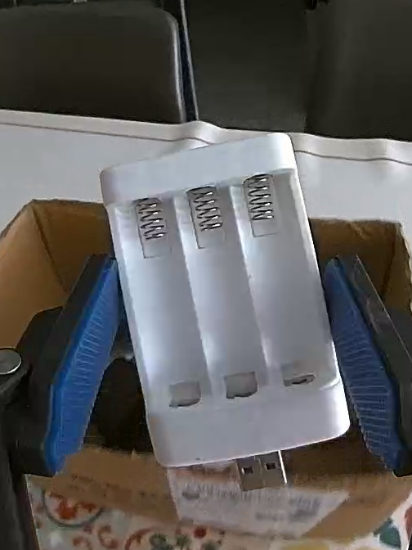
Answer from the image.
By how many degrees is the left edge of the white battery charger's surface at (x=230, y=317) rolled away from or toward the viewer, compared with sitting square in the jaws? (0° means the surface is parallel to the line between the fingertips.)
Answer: Away from the viewer by 2°.
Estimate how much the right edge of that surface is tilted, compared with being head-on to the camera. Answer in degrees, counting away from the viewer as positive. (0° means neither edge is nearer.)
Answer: -1
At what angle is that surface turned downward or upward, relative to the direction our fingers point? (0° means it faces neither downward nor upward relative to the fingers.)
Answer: Upward by 37°.
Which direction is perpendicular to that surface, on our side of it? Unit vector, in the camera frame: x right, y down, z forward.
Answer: (-0.06, -0.12, -0.99)
